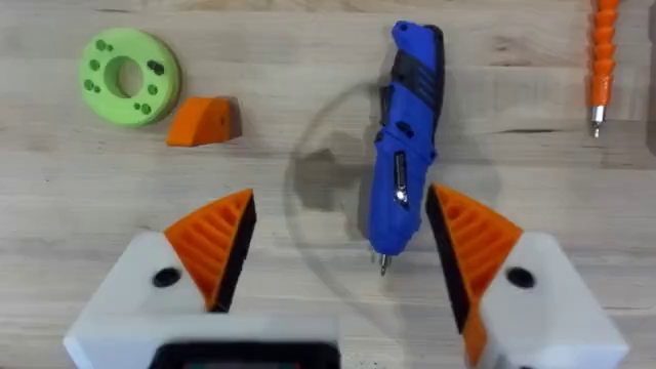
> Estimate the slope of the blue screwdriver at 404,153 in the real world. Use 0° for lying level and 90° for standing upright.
3 deg
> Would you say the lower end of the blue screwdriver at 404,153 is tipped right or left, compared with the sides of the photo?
left
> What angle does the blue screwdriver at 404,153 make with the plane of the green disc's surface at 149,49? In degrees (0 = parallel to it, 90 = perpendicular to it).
3 deg
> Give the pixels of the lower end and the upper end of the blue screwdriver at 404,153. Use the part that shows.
382,275 and 426,23
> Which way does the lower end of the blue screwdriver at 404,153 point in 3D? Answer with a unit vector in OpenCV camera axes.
(-0.15, 0.98, 0.12)
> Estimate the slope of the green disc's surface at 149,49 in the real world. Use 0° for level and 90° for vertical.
0 deg
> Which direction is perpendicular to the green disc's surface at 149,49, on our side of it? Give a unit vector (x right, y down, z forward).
(-0.06, 0.17, -0.98)
